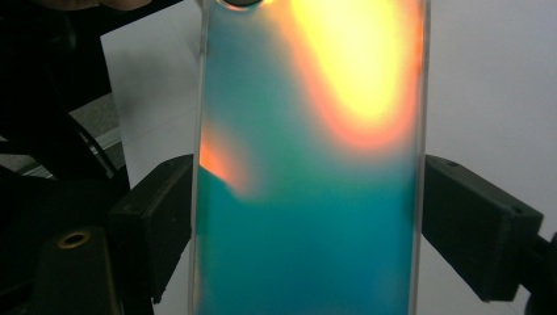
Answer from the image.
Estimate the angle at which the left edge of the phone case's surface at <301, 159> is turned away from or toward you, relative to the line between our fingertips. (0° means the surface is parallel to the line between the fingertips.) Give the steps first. Normal (right, down, forward): x=-0.02, y=-0.01, z=-1.00
Line between the fingertips: x=1.00, y=0.01, z=0.01
Result: 1 degree away
